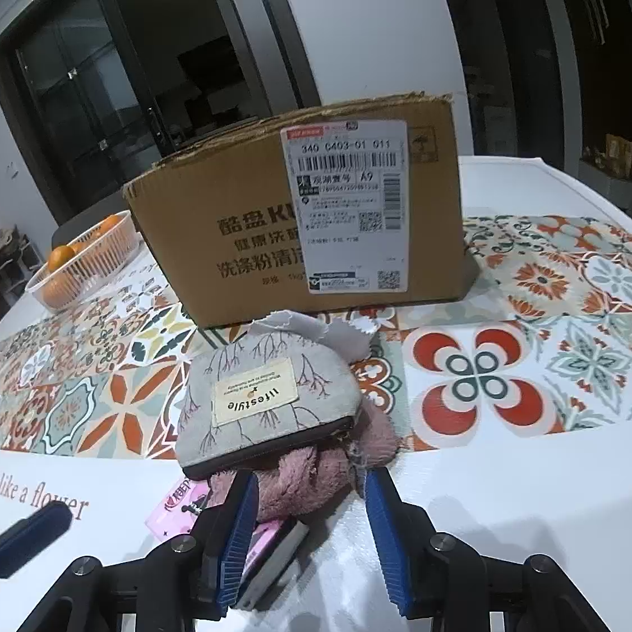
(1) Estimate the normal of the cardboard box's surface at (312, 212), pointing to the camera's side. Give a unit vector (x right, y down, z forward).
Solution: [-0.11, 0.63, -0.77]
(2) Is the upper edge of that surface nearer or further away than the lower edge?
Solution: nearer
